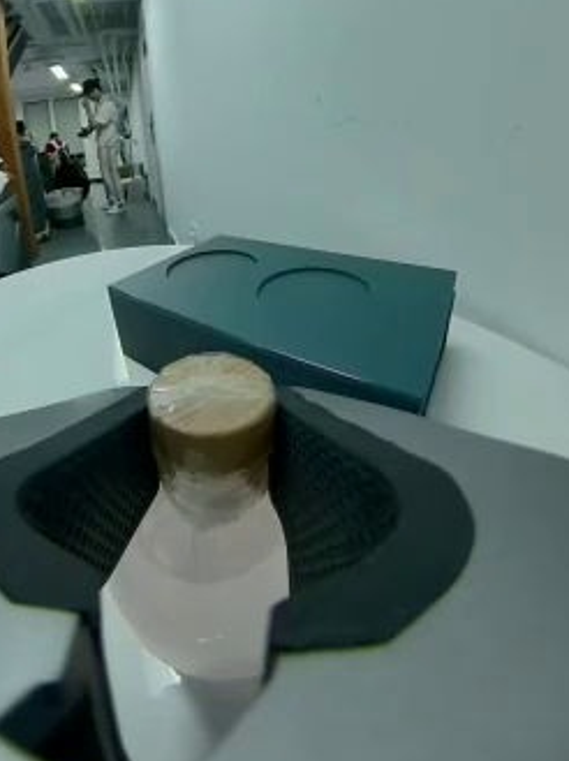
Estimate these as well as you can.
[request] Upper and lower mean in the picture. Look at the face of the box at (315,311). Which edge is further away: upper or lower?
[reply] The upper edge
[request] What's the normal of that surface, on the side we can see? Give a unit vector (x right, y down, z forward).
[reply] x=-0.02, y=-0.73, z=-0.69
